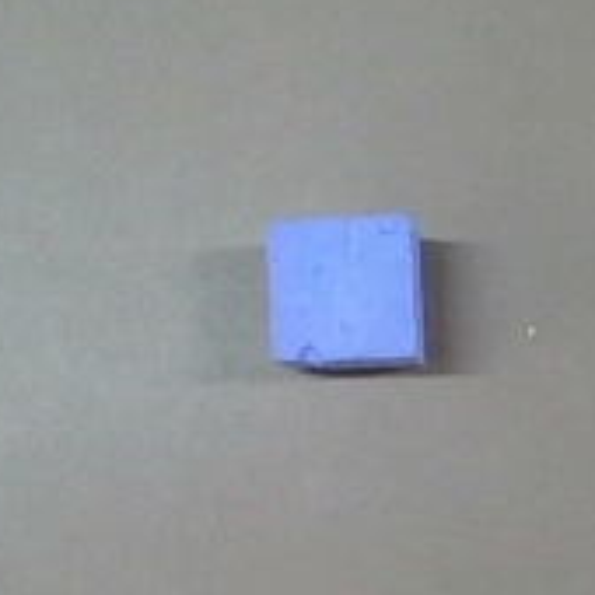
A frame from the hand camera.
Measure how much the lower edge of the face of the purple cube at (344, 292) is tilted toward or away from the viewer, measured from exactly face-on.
6° toward the viewer

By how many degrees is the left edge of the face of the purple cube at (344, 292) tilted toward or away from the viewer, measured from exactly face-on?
6° away from the viewer

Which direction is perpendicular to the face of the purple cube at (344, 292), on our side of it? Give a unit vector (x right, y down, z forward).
(-0.14, -0.11, -0.98)

